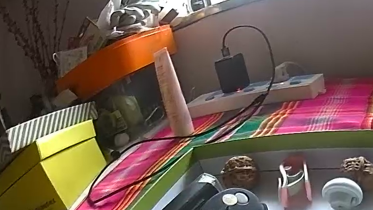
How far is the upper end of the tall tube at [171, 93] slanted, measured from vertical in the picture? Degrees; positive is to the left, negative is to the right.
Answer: 16
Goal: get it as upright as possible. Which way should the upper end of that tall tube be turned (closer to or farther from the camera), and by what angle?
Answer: turn it 3° closer to the camera
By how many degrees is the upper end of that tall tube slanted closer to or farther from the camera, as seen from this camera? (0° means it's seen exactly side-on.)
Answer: 3° closer
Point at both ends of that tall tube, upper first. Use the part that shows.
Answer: [160, 49] and [185, 137]
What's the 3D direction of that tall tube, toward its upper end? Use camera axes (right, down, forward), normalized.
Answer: x=-0.32, y=-0.94, z=-0.11
